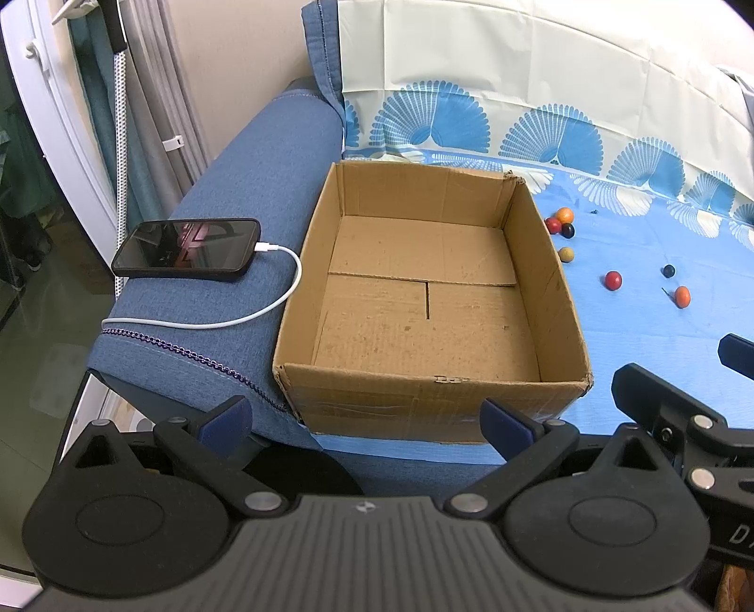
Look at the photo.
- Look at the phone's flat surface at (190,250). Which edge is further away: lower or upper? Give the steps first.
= Normal (right, down, forward): [0.09, -0.59, -0.80]
Result: upper
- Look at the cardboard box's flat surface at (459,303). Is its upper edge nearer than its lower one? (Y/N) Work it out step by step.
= Normal (right, down, forward): [0.00, -0.62, -0.79]
Result: N
